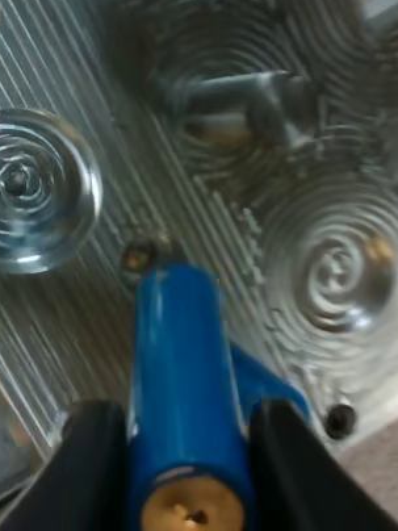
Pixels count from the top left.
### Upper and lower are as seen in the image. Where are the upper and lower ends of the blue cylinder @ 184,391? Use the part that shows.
179,265 and 189,527

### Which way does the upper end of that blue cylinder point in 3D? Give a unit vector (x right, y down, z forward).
(-0.04, -0.37, 0.93)

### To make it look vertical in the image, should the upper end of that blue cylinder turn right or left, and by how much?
turn it 2 deg right

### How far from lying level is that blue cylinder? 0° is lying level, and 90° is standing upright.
71 deg

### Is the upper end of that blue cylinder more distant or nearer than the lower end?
more distant

